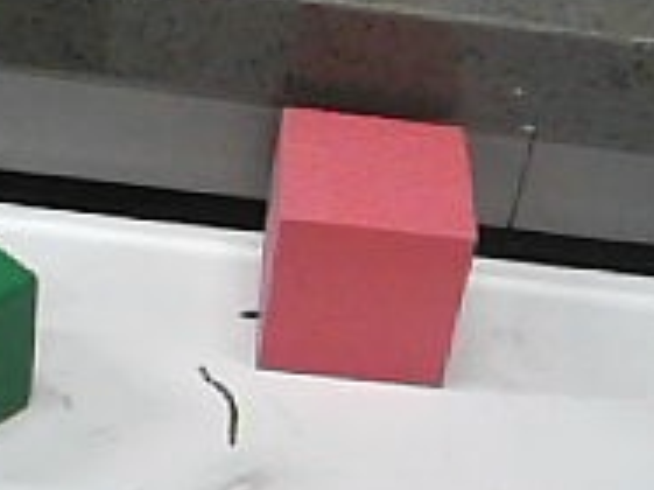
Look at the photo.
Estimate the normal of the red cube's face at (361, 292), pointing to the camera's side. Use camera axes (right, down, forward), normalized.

x=-0.01, y=0.63, z=-0.78

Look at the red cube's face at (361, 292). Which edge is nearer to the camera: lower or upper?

The upper edge

